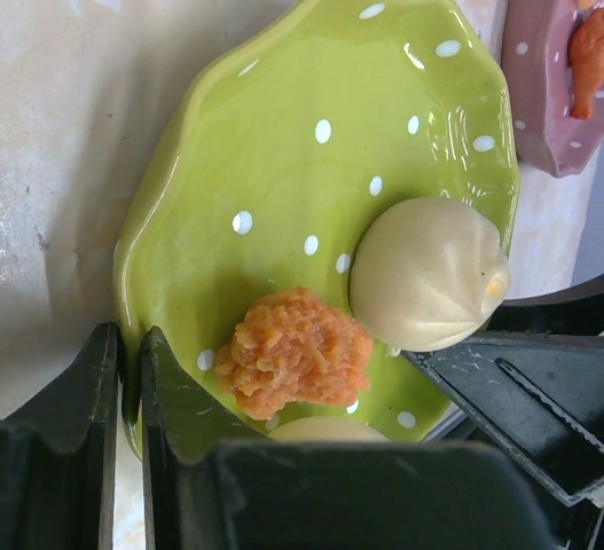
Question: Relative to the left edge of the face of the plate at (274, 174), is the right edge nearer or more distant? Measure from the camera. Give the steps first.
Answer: Normal (right, down, forward): (0.77, 0.23, -0.60)
Result: More distant.

